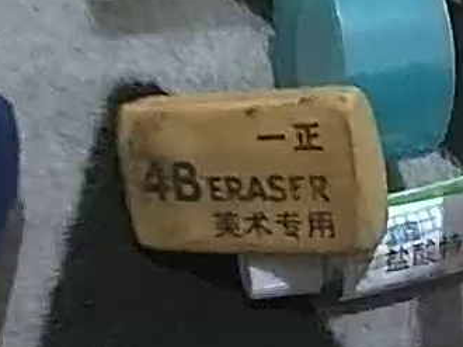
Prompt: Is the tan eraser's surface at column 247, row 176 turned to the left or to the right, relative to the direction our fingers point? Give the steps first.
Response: Normal (right, down, forward): [-0.46, 0.26, -0.85]
Fingers: [0.01, -0.57, 0.82]
Result: left

